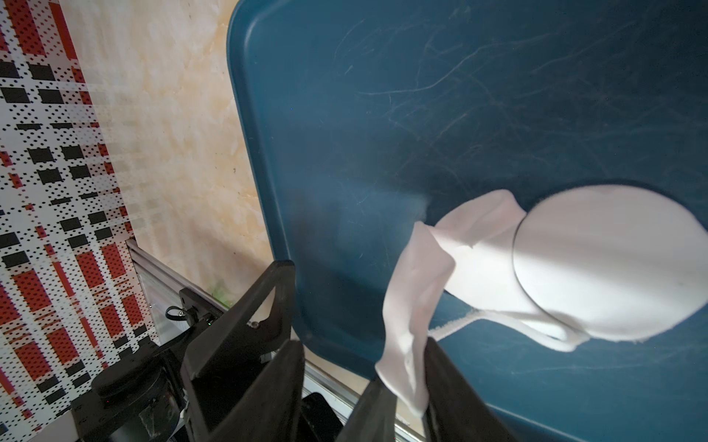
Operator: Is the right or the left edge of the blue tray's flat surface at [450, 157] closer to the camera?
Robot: the right edge
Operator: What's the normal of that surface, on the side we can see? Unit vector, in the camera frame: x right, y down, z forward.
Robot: x=-0.53, y=0.32, z=-0.78
